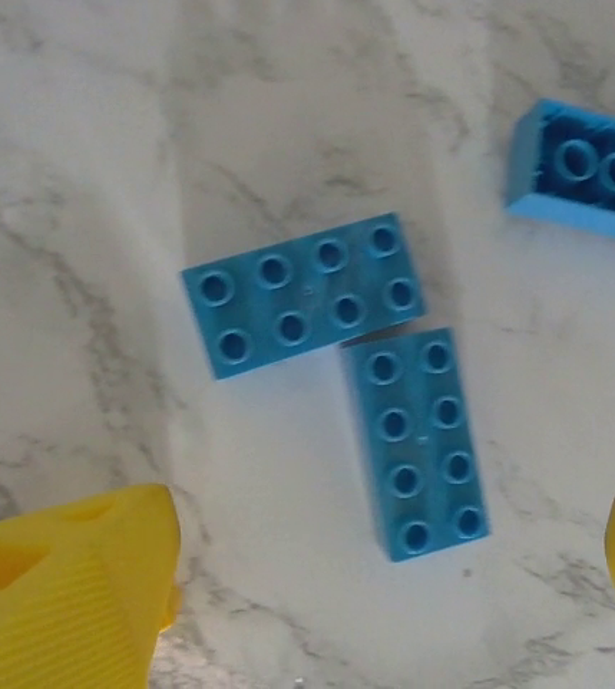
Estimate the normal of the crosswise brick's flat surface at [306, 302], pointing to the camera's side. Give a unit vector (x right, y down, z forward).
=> x=0.10, y=-0.09, z=-0.99
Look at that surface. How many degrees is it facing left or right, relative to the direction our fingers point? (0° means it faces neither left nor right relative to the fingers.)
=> 17 degrees right
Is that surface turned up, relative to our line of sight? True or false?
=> true
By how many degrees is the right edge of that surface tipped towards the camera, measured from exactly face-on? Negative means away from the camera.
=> -6
